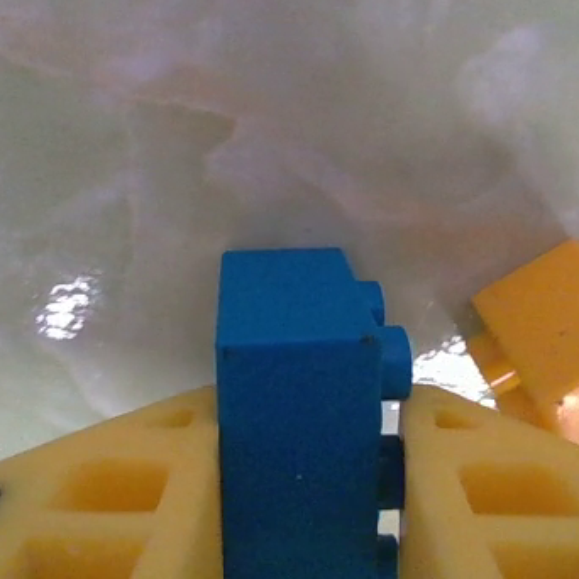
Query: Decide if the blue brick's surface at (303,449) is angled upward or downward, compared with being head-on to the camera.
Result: downward
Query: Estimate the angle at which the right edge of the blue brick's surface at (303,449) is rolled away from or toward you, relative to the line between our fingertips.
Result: away from me by 3 degrees
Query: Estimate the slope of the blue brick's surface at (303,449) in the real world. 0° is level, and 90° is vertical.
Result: 5 degrees
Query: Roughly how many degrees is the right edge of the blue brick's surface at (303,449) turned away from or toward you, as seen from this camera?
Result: away from me by 2 degrees
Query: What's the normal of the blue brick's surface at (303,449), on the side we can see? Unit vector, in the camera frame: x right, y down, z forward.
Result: [0.01, 0.30, -0.95]
